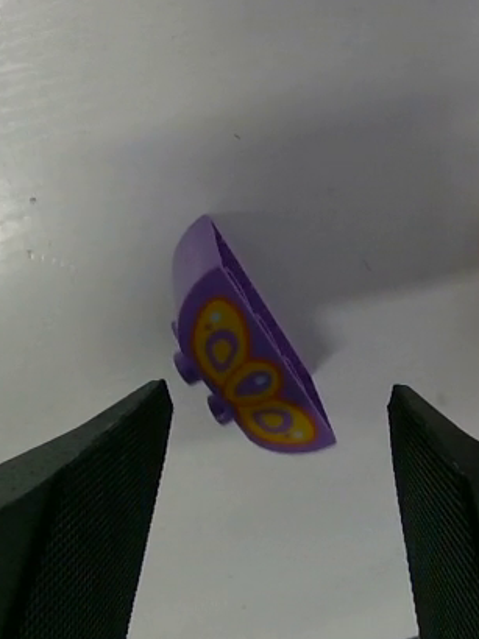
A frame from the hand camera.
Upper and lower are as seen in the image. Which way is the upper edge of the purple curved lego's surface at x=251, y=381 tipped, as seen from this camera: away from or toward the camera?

toward the camera

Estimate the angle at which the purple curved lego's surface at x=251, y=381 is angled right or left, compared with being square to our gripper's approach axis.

right by 16 deg

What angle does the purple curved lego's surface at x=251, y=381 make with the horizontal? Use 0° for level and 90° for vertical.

2 deg

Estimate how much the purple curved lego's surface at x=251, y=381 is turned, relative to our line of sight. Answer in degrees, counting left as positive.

-12

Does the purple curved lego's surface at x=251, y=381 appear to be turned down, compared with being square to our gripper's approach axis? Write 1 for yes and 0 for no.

0

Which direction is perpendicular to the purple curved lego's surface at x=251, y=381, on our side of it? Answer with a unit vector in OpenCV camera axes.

x=0.16, y=0.47, z=-0.87

